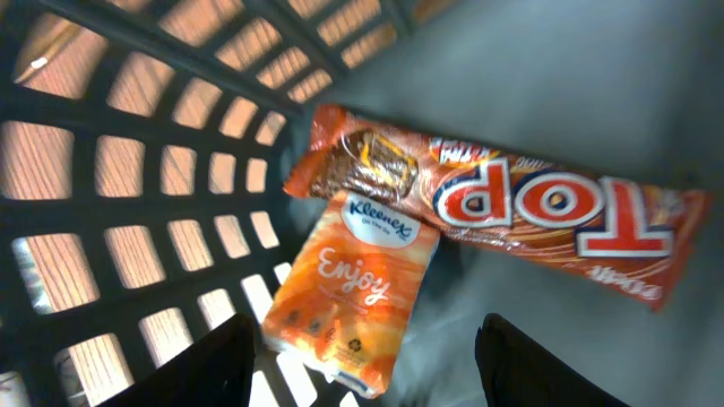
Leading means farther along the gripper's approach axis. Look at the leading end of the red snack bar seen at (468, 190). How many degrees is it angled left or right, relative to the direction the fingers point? 68° left.
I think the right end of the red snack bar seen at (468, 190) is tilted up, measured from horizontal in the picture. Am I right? No.
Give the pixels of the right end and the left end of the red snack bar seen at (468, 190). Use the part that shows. (687, 258) and (298, 136)
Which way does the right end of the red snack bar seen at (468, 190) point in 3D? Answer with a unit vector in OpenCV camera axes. (0.91, 0.32, -0.27)
